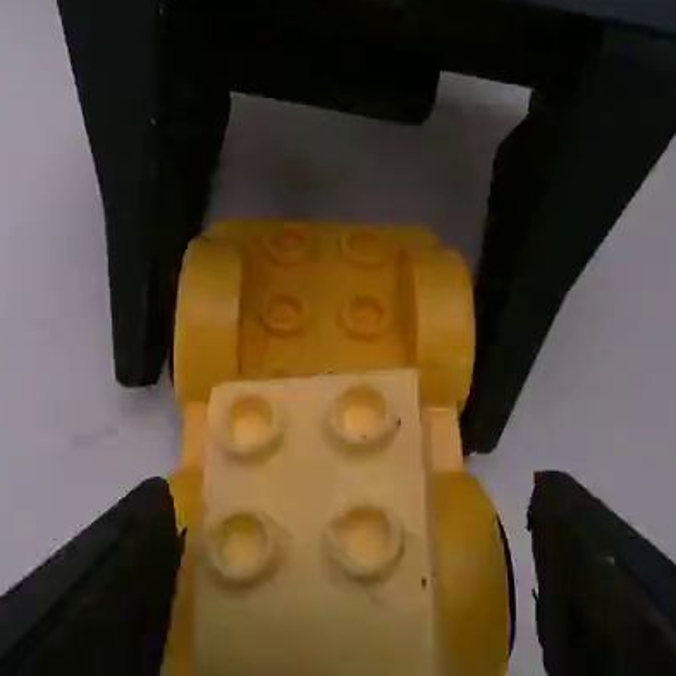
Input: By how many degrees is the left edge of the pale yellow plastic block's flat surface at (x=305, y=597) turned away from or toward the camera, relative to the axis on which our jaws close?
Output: Away by 5 degrees
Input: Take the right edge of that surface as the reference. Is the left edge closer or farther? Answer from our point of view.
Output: Farther
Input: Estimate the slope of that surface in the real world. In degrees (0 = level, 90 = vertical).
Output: 13 degrees
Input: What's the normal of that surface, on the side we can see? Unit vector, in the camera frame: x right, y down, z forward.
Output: (-0.12, -0.36, -0.92)
